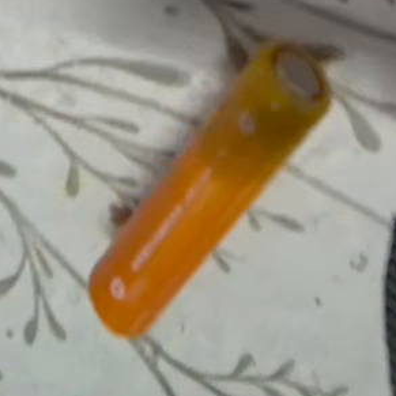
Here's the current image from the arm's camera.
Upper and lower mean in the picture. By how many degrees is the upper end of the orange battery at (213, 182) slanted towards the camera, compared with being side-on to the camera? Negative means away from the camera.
36
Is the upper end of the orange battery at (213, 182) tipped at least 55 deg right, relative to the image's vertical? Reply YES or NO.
NO
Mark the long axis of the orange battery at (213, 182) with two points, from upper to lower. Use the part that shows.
(312, 54) and (104, 323)
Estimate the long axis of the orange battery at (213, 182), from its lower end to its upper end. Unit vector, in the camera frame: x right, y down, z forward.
(0.54, -0.60, -0.59)
